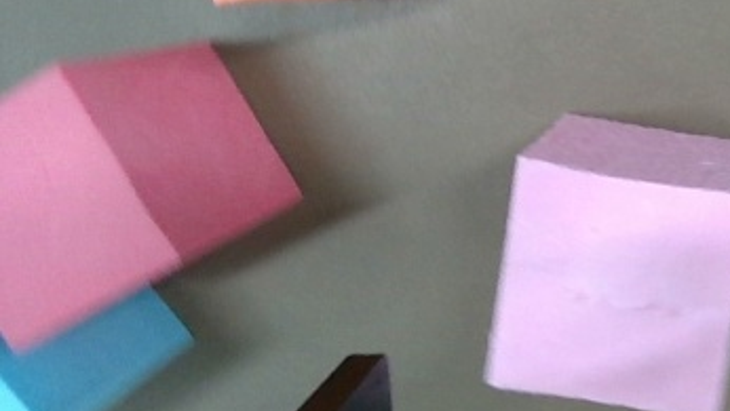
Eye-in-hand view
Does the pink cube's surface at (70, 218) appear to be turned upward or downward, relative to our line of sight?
downward
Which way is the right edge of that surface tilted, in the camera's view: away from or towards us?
towards us
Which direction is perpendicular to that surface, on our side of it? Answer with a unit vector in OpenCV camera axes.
[-0.44, 0.26, -0.86]
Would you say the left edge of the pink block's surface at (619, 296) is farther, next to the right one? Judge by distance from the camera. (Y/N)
Y
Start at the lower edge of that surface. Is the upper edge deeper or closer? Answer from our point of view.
closer
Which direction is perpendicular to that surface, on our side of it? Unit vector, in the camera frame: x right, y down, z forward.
[-0.41, 0.25, -0.88]
